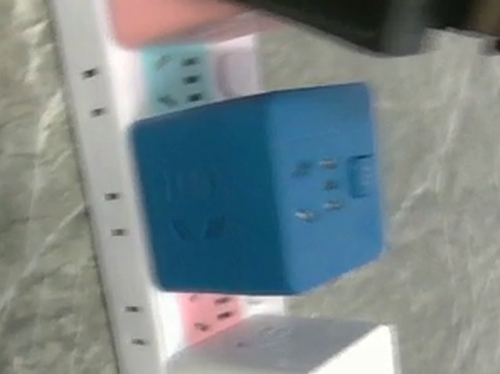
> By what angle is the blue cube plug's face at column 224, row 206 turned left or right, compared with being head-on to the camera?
left by 41 degrees
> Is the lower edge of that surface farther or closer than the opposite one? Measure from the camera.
farther
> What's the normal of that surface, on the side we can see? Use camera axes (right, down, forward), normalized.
x=-0.62, y=0.14, z=-0.77
